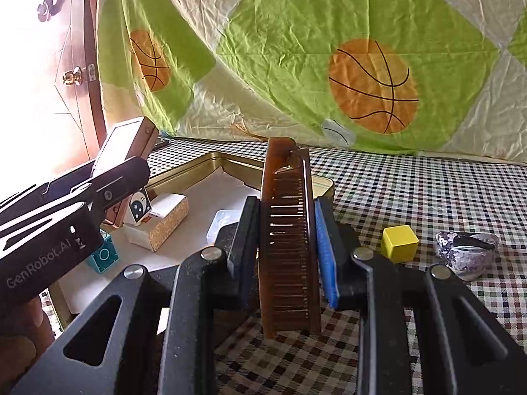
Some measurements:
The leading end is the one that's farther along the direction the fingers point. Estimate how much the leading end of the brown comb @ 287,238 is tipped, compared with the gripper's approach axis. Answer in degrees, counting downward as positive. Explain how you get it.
Ends: upper 287,137; lower 288,338
Axis, lower to upper (right, down, forward): x=0.04, y=-0.91, z=0.42
Fingers: x=0.07, y=-0.47, z=0.88
Result: -37
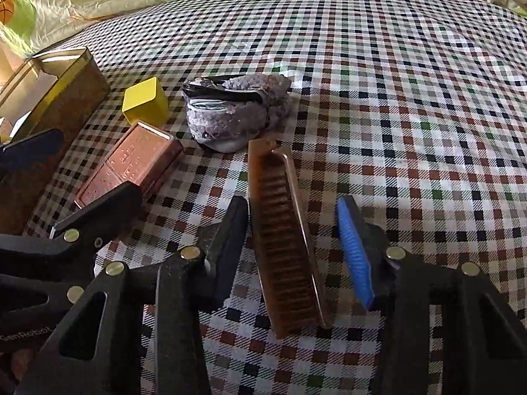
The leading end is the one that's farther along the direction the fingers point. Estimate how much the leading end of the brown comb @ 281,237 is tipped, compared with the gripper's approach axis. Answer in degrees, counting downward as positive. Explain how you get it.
Ends: upper 264,137; lower 302,334
Axis, lower to upper (right, down, forward): x=-0.13, y=-0.89, z=0.44
Fingers: x=0.09, y=-0.48, z=0.88
Result: -36
